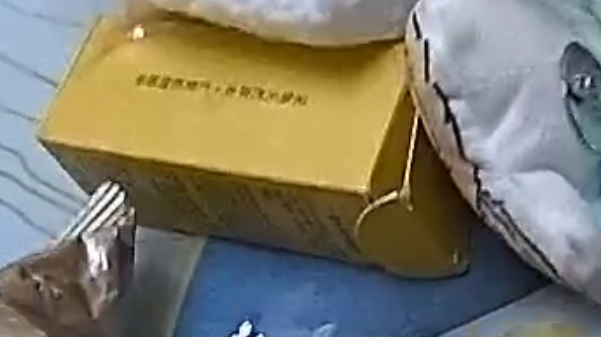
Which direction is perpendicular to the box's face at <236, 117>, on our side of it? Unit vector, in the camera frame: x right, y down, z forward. x=-0.34, y=-0.45, z=-0.83
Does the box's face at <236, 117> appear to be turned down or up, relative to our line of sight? Up.
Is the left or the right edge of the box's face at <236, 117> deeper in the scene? The left edge.
